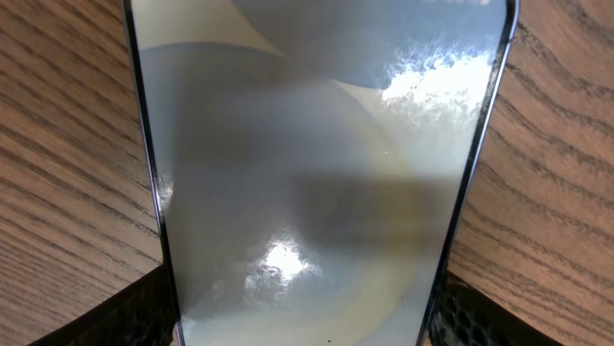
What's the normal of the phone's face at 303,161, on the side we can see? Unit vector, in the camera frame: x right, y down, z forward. [-0.02, 0.36, -0.93]
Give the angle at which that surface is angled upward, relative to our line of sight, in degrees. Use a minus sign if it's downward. -19
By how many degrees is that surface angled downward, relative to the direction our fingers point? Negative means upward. -5
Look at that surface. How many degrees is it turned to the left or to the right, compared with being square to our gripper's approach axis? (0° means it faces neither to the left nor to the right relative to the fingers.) 1 deg left
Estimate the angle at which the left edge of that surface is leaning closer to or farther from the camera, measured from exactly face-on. 2 deg farther
